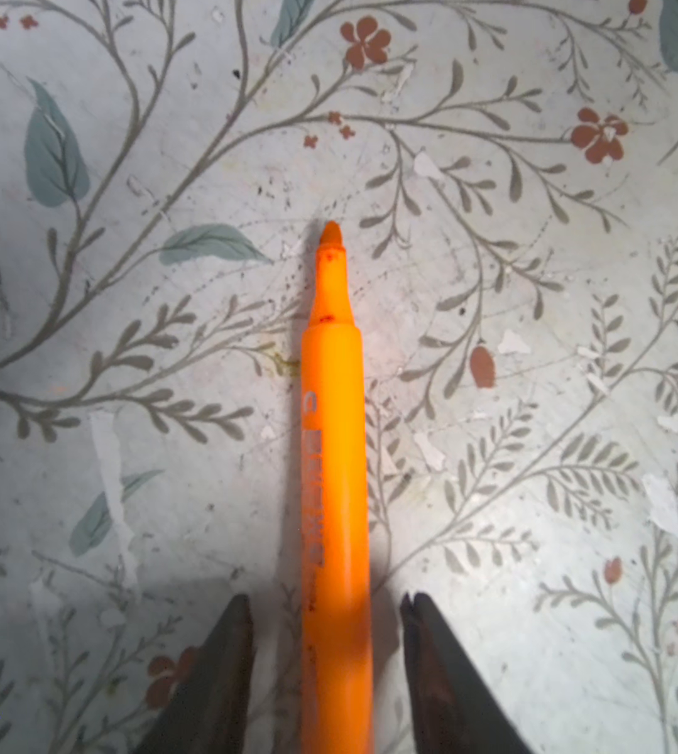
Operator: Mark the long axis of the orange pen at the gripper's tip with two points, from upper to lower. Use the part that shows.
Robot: (x=330, y=222) and (x=337, y=753)
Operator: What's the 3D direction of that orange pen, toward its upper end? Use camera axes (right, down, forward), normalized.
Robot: x=-0.02, y=-0.99, z=0.16
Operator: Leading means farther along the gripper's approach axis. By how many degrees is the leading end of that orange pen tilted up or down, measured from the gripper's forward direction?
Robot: 54 degrees up
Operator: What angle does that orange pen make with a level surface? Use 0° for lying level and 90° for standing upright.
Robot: 1 degree
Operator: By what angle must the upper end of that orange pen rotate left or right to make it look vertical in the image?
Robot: Turn it 1 degree right
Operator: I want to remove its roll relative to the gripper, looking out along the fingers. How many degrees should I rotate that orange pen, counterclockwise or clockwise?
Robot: Turn it 1 degree clockwise
